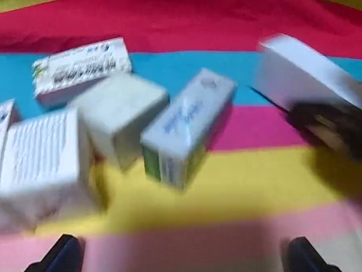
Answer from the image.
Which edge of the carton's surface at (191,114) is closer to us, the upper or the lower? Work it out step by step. Normal (right, down, forward): (0.05, -0.66, -0.75)
Result: lower
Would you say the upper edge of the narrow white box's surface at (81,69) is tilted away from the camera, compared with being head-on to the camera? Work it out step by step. Normal (right, down, forward): (0.11, -0.48, -0.87)
Result: yes
